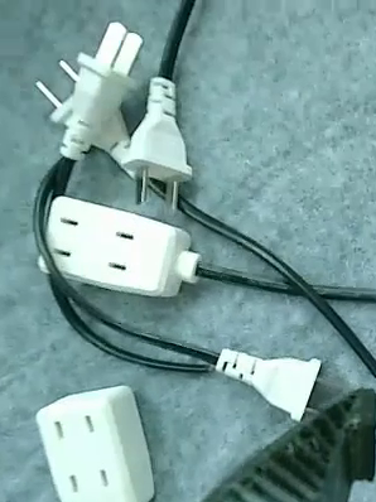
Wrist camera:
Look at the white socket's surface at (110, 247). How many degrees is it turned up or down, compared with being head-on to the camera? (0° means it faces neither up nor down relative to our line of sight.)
9 degrees up.
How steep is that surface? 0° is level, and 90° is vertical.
5 degrees.
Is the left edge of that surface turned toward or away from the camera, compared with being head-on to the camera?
Away from the camera.
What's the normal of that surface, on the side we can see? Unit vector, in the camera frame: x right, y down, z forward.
(-0.35, -0.13, -0.93)
